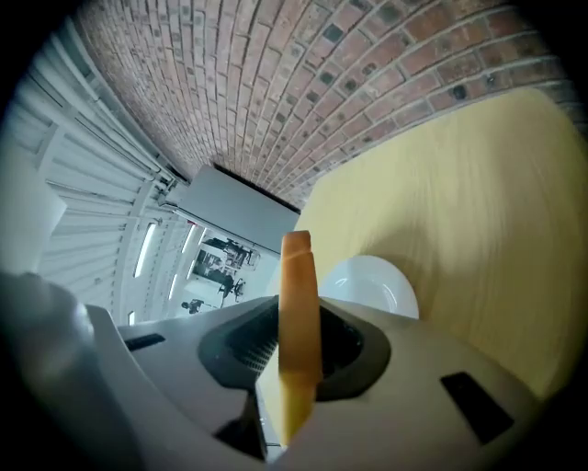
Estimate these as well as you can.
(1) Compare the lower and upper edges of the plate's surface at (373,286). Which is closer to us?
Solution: The lower edge.
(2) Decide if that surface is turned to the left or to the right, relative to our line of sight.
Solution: To the left.
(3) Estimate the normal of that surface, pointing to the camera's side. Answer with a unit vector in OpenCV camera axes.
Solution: (-0.86, -0.38, -0.35)
